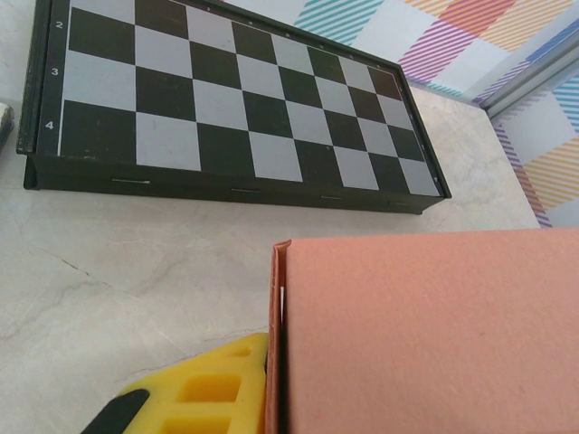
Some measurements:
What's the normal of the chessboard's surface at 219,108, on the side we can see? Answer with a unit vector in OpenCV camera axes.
(0.48, -0.41, -0.78)
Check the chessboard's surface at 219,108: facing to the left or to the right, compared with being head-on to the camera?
right
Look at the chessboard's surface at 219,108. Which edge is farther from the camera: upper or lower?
upper
